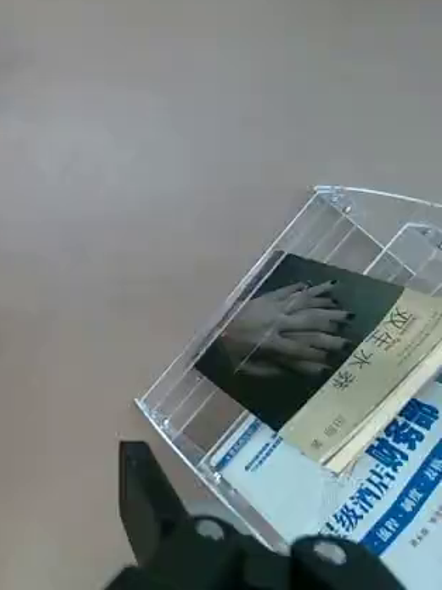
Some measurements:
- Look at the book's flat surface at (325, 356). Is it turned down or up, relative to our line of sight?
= up
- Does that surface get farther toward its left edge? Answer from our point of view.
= yes
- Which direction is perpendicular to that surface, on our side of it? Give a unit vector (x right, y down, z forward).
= (-0.60, -0.57, -0.56)
